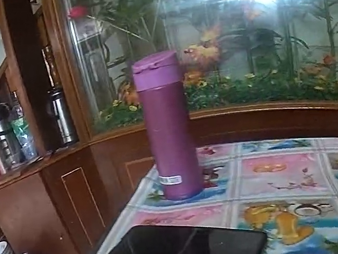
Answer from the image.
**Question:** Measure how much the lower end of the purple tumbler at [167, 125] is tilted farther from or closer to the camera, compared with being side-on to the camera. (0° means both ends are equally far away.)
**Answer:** 11 degrees farther from the camera

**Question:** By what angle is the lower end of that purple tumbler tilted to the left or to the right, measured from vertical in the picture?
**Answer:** 12 degrees to the right

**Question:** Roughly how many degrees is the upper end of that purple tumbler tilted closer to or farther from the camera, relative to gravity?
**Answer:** 1 degree closer to the camera

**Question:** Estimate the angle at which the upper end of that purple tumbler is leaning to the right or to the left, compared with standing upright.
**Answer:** 1 degree to the right

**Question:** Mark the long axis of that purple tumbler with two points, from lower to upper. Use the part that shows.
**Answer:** [183, 199] and [152, 54]

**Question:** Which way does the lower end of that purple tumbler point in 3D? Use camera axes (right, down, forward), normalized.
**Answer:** [0.21, 0.96, 0.19]

